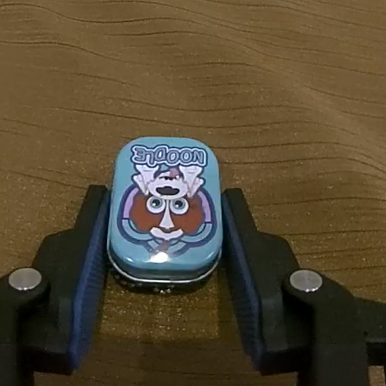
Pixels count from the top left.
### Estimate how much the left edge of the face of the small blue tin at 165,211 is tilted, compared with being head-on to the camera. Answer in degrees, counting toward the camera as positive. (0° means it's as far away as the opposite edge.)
1

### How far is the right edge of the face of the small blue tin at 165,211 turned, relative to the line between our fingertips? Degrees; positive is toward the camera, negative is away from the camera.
0

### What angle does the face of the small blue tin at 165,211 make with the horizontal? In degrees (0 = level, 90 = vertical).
4°

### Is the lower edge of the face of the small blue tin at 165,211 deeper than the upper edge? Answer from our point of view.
no

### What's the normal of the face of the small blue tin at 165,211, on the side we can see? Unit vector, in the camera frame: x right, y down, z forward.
(0.07, -0.39, -0.92)

